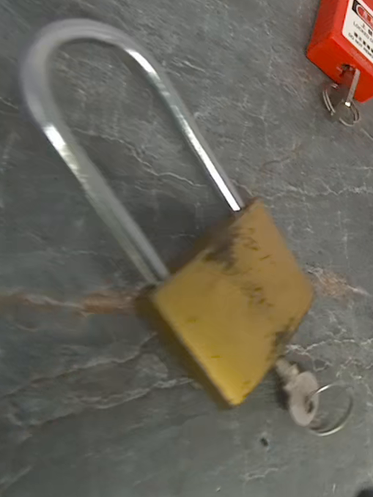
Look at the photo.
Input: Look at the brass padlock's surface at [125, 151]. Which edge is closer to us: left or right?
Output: The left edge
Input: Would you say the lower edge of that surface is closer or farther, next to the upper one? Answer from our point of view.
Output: Closer
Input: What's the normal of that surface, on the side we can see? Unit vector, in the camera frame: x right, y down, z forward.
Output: x=0.42, y=-0.20, z=-0.88
